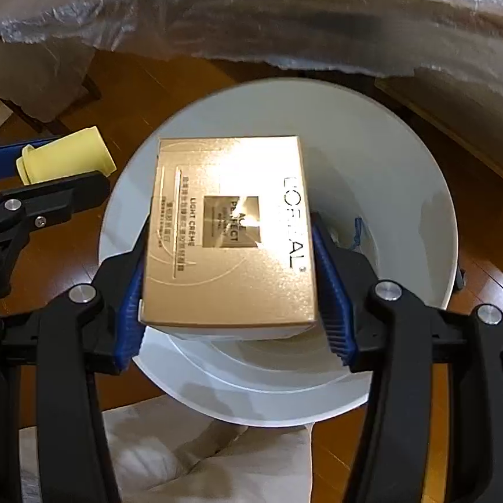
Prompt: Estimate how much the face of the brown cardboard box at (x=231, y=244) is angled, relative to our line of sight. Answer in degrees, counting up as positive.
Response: 18

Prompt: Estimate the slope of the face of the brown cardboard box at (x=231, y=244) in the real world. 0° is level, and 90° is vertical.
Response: 13°.

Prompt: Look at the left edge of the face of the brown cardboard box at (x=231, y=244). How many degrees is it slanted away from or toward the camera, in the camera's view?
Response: Away by 3°.

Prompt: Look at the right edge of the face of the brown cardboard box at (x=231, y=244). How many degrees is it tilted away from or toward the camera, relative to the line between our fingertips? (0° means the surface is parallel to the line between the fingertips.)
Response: Toward by 3°.

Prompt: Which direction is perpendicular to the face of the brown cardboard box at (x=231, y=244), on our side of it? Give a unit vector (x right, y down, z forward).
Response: x=-0.01, y=-0.29, z=-0.96

